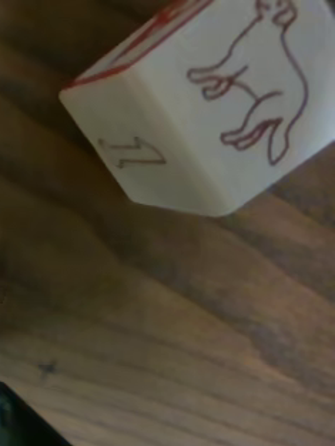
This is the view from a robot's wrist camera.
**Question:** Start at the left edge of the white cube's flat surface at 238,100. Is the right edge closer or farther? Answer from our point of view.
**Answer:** farther

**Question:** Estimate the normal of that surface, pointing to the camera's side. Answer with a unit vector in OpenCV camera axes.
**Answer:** (0.52, 0.15, -0.84)

